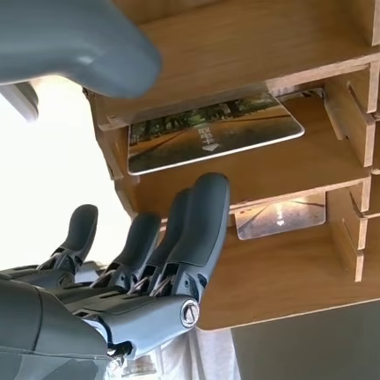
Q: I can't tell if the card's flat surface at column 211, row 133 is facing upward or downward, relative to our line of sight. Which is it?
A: upward
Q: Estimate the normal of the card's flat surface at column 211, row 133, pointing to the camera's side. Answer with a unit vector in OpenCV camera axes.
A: x=-0.20, y=-0.80, z=-0.56
